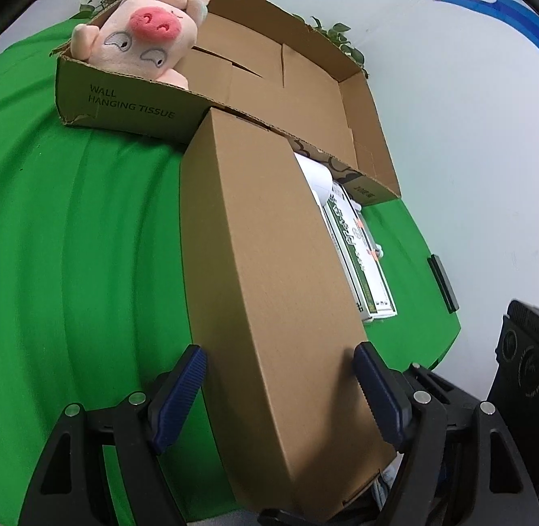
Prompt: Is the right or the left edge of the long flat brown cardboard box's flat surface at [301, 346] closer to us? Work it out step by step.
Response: Normal (right, down, forward): x=0.48, y=-0.50, z=-0.72
Result: left

